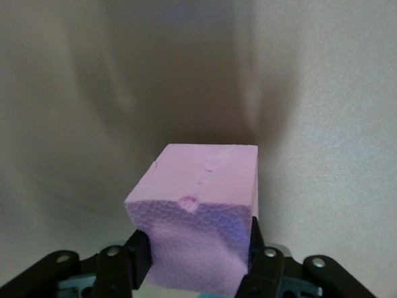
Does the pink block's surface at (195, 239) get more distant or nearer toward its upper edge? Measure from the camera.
Nearer
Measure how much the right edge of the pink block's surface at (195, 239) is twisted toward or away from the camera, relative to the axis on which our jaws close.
10 deg toward
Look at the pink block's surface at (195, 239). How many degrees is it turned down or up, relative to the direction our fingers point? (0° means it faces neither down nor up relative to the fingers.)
18 deg down
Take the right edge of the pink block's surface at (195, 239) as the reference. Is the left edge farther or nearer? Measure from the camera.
Farther
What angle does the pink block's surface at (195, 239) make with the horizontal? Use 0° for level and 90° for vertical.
2 deg
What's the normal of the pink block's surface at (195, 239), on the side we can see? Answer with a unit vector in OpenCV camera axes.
[-0.23, 0.42, -0.88]
